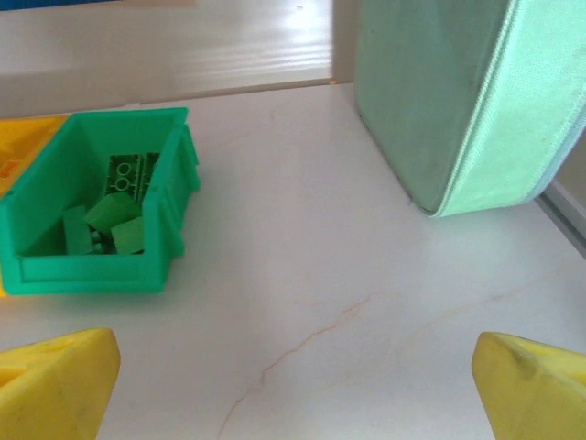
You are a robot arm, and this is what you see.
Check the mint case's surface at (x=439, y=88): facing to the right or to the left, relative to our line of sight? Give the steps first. Normal (right, down, forward): x=-0.98, y=0.14, z=-0.12
Result: to the left
